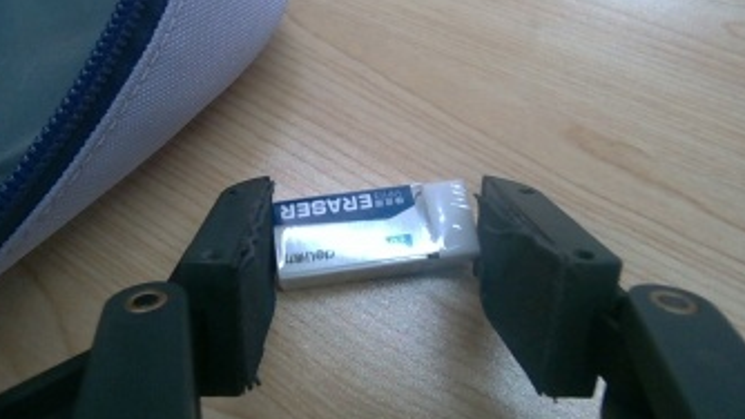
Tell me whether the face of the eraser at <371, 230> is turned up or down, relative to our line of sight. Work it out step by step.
Normal (right, down, forward): (0.06, -0.33, -0.94)
Result: up

